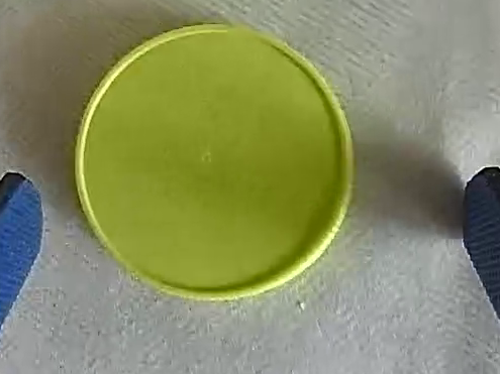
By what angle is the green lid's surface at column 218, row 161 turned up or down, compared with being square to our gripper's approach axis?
31 degrees up
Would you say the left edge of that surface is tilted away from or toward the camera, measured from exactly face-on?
Away from the camera
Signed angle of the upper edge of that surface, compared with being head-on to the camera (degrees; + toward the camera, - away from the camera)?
-3
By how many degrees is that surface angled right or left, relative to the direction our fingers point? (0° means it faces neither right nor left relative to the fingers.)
7 degrees left
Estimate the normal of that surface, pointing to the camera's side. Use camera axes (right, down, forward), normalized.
(-0.11, -0.01, -0.99)
